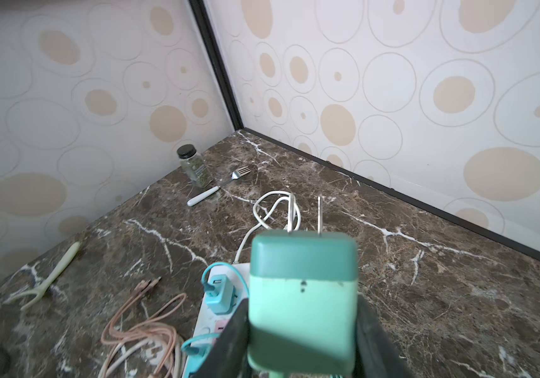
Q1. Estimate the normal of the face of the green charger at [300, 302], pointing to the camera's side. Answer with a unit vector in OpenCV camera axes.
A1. [-0.18, -0.11, -0.98]

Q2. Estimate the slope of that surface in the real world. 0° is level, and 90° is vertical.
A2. 39 degrees.

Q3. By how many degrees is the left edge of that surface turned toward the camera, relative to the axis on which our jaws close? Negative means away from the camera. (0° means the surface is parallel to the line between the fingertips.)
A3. -2

